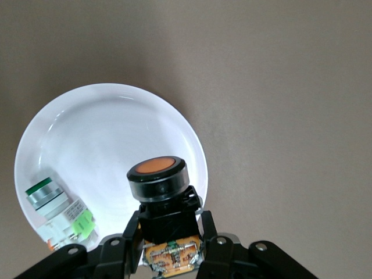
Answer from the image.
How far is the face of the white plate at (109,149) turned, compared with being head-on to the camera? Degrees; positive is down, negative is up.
11
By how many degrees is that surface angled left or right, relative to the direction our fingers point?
Right by 2 degrees.
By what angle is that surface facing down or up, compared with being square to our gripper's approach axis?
Down by 2 degrees.
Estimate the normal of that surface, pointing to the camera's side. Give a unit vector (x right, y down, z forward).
x=0.04, y=0.15, z=-0.99
